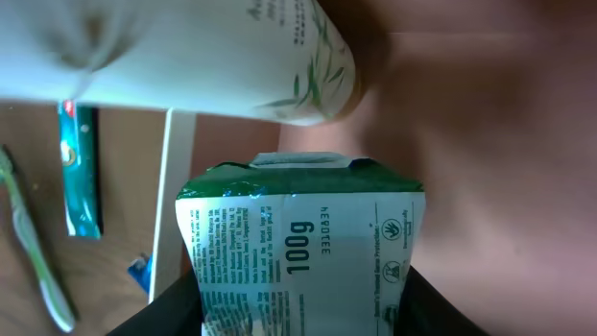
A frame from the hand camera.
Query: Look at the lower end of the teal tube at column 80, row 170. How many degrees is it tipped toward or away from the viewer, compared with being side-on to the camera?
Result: away by 11 degrees
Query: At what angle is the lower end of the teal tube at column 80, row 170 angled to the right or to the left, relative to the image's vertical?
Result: right by 5 degrees
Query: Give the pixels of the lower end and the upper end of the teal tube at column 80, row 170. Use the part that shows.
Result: column 86, row 240 and column 74, row 100
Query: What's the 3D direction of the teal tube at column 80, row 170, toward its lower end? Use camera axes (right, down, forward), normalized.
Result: (-0.03, 0.98, 0.19)
